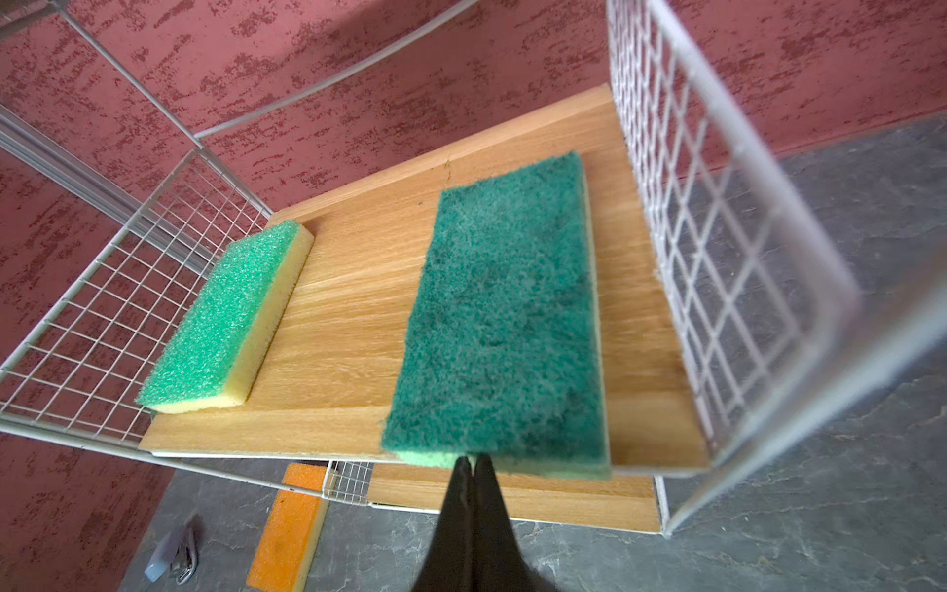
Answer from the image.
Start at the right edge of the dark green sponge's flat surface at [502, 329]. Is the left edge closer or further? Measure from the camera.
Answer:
Further.
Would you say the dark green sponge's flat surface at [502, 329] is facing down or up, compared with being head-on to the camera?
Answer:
Up.
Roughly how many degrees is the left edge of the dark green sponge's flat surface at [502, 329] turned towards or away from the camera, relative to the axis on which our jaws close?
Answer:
Away by 26 degrees.
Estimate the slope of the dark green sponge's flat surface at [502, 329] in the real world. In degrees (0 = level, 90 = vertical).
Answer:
1 degree.
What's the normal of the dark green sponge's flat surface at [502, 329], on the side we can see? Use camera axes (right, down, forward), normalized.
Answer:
(-0.41, -0.54, -0.73)
